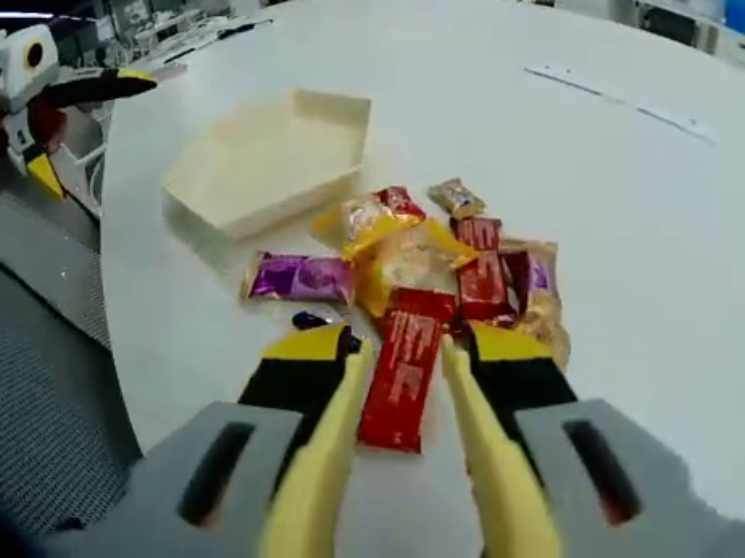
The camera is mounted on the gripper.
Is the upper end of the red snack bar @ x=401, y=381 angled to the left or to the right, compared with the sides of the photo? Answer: To the right
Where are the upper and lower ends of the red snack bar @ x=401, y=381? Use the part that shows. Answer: x=418, y=313 and x=382, y=448
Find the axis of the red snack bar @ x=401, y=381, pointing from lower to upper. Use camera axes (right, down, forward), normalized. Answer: (0.29, -0.88, 0.38)
